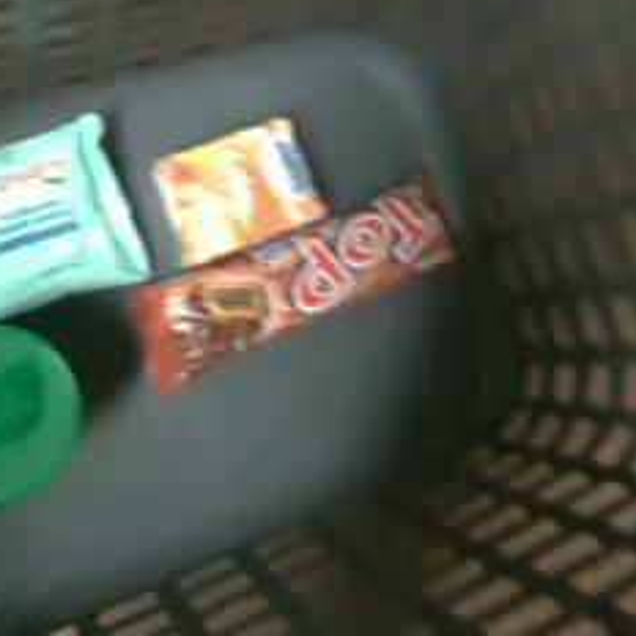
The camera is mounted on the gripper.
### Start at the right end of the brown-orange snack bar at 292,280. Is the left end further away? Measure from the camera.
No

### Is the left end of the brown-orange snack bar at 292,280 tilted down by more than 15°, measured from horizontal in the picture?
Yes

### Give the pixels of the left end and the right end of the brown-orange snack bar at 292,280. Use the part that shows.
138,347 and 446,214

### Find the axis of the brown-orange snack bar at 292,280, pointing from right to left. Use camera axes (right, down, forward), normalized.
[-0.86, 0.39, -0.34]

